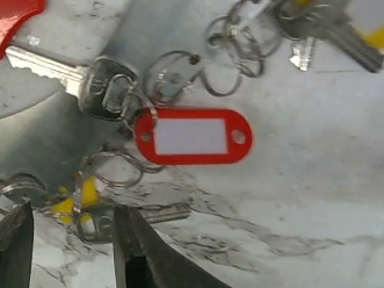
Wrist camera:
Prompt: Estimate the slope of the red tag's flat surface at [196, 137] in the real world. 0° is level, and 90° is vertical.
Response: 32 degrees

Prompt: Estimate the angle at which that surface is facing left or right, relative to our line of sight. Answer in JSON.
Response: {"direction": "right", "degrees": 18}

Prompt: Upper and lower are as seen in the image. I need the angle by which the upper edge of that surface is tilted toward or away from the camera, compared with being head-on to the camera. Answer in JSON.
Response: {"direction": "away", "degrees": 5}

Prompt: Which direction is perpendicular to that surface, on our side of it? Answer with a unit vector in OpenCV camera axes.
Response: [0.30, -0.08, -0.95]

